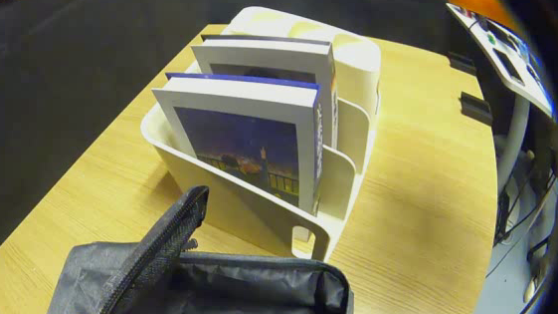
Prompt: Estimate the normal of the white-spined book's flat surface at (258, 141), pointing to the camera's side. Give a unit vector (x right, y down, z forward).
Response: (-0.36, 0.68, -0.64)

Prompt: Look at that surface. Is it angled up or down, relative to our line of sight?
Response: down

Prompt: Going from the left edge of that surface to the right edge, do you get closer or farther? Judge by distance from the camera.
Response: closer

